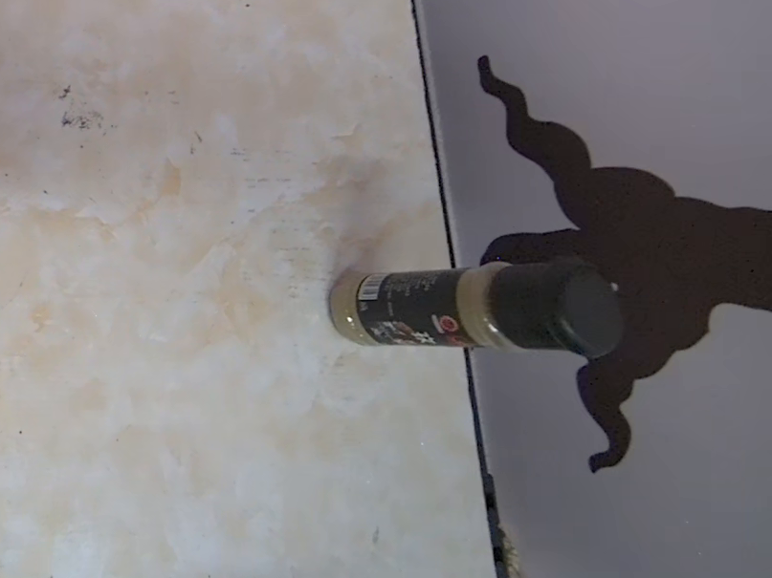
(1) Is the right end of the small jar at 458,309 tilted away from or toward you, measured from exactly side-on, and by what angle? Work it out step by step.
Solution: Ends: right 618,303; left 330,314
Axis, left to right (right, down, forward): x=0.81, y=-0.12, z=-0.57
Result: toward by 32 degrees
